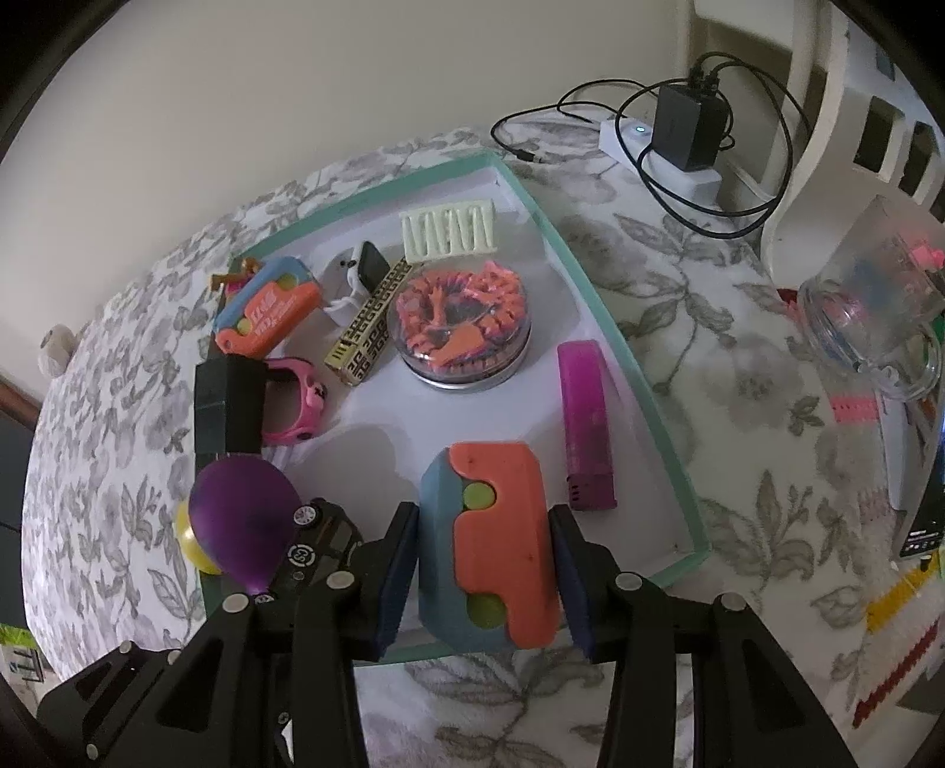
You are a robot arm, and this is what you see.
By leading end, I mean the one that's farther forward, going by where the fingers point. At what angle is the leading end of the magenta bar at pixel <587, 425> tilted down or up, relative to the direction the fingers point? Up by 53 degrees.
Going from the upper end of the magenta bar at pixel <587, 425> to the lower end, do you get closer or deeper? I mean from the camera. Closer.
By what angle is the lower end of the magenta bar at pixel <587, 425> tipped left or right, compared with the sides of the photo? Right by 6 degrees.
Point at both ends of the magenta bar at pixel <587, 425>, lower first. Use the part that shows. <594, 511> and <576, 340>
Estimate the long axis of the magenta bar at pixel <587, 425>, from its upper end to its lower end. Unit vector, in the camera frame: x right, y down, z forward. [-0.01, 0.89, -0.46]
